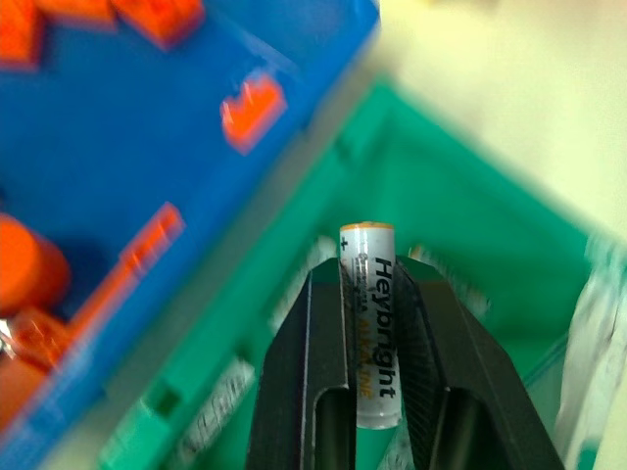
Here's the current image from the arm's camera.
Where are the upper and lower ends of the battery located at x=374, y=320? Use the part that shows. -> x=366, y=222 and x=382, y=428
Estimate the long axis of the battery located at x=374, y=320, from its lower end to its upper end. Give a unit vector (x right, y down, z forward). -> [-0.04, -0.97, 0.23]
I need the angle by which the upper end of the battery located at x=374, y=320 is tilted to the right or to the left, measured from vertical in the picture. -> 4° left
